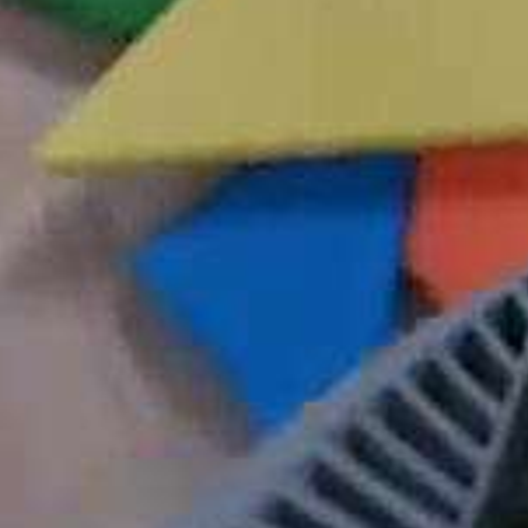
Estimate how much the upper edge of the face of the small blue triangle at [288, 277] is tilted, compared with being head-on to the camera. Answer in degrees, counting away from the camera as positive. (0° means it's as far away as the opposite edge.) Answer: -2
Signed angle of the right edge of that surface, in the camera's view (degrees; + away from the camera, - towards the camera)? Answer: -5
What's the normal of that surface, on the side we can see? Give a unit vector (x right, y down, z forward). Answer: (-0.11, 0.02, -0.99)
